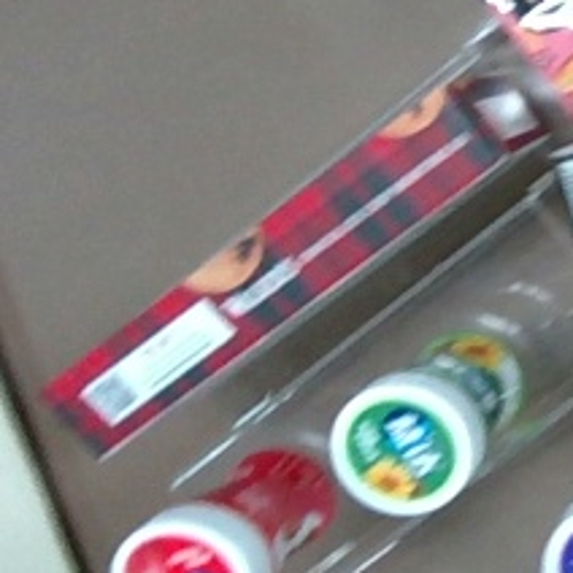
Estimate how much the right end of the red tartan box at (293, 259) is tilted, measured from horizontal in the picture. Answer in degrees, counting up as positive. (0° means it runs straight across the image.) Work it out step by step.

Ends: right (485, 119); left (66, 424)
Result: 36

